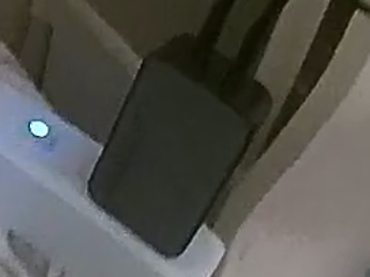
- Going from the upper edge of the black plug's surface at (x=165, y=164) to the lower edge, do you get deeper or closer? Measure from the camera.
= Deeper.
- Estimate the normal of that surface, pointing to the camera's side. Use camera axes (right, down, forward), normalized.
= [-0.29, 0.36, -0.89]
